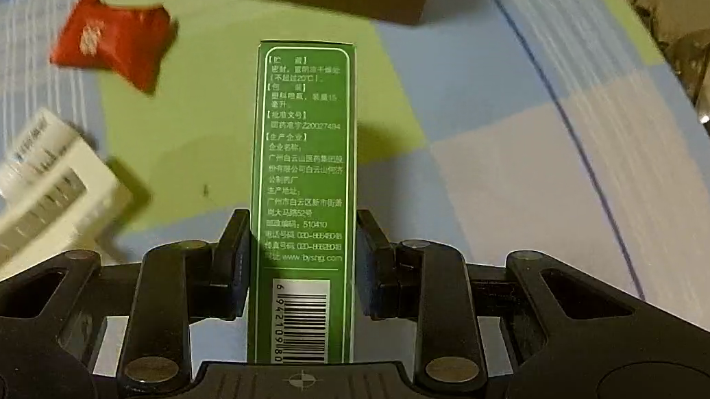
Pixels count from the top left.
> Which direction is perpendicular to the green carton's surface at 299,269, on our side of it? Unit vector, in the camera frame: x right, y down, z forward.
x=0.10, y=-0.09, z=-0.99
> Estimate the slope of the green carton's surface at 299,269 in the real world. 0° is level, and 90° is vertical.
12°
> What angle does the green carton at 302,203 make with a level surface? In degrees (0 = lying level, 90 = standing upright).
10°
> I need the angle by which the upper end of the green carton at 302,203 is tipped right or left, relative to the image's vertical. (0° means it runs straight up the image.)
2° right
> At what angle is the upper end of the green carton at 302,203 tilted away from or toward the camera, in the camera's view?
8° away
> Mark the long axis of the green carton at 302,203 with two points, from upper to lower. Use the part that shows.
306,40 and 297,364
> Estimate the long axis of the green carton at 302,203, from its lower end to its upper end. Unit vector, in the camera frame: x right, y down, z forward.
x=0.00, y=-0.99, z=0.13
